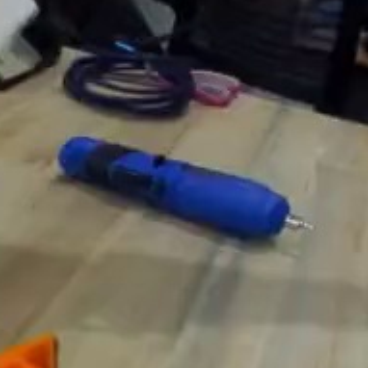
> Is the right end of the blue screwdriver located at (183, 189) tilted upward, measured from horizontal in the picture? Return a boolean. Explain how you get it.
Ends: right (310, 230); left (60, 149)
Result: False
